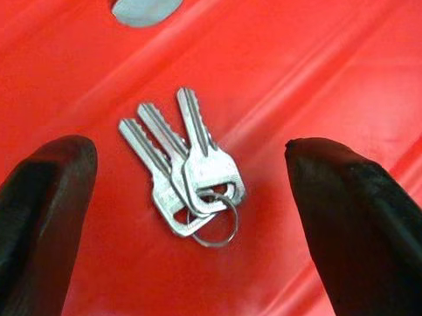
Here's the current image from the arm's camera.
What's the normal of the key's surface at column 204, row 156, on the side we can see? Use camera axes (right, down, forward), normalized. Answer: x=0.14, y=-0.35, z=-0.93
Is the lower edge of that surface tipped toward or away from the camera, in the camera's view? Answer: Toward the camera
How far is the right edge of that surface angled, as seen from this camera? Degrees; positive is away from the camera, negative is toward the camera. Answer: 7
